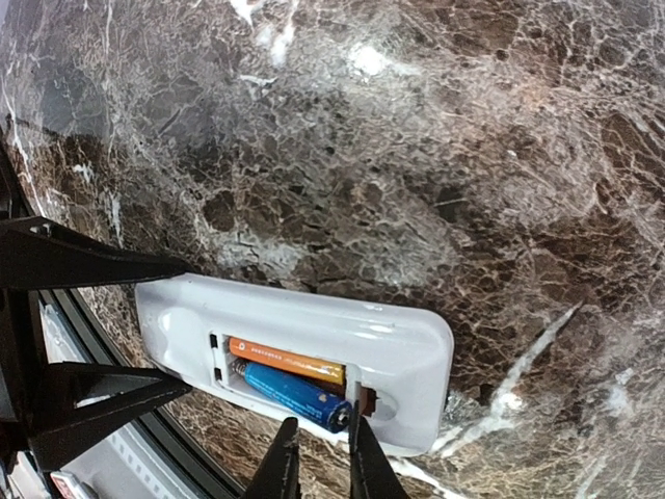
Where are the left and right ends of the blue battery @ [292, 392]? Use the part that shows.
[235, 362] and [350, 420]
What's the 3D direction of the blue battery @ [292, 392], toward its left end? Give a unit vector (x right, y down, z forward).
(-0.82, -0.16, 0.55)
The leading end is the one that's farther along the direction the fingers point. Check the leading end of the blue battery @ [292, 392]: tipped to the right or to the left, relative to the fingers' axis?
Left.
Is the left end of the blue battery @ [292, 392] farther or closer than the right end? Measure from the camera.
Farther.
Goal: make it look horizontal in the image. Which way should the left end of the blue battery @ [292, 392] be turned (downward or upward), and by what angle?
Turn it down by 27 degrees.
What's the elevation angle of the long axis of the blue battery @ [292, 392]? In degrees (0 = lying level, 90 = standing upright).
10 degrees.
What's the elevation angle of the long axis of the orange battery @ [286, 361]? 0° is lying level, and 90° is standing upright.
0 degrees.
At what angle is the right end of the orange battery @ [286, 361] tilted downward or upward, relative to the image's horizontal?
Down by 15 degrees.
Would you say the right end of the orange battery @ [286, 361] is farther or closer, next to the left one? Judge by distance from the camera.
Closer.
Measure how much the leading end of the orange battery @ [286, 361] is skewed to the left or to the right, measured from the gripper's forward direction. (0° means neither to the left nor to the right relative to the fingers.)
Left by 65 degrees.
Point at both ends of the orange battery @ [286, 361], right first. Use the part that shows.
[345, 376] and [228, 344]
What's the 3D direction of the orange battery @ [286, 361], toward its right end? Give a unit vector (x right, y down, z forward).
(0.91, 0.09, -0.41)
